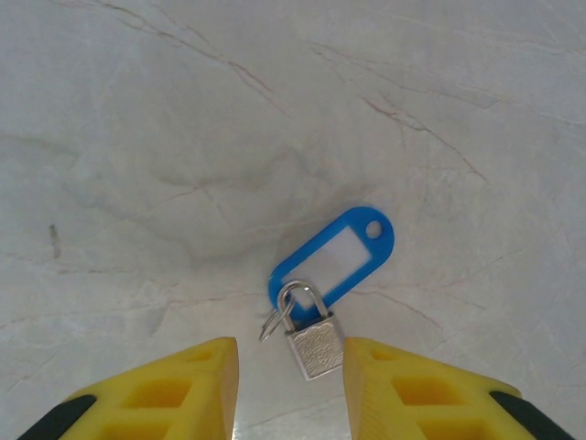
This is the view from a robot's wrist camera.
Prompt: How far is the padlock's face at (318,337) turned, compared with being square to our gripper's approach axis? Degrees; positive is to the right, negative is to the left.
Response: 5

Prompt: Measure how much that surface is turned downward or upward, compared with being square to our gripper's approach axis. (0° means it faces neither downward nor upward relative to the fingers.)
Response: Upward by 20 degrees

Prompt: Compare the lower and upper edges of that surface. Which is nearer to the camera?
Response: The upper edge

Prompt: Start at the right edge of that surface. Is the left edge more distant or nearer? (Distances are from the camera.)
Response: Nearer

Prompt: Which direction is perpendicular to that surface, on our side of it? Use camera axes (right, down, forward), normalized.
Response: x=0.09, y=0.09, z=-0.99

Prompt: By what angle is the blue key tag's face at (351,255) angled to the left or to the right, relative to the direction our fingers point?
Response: To the right by 5 degrees

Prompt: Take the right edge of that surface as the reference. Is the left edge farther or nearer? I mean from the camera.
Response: Nearer

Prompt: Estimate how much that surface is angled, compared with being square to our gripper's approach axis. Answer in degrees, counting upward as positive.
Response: 21

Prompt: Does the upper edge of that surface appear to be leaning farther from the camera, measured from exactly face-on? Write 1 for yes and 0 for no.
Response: 0

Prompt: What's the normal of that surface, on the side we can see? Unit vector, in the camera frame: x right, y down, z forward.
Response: x=0.10, y=0.08, z=-0.99

